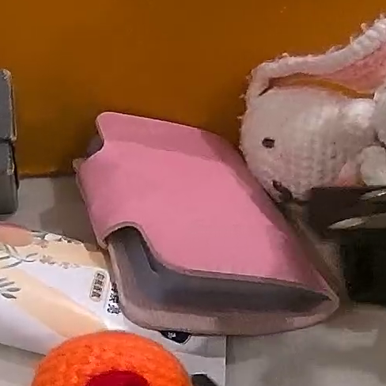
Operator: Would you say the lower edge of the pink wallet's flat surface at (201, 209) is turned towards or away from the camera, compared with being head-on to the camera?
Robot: Towards
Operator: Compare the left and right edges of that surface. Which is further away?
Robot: Right
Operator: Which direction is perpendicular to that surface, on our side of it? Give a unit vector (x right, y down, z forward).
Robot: (0.31, -0.83, -0.47)
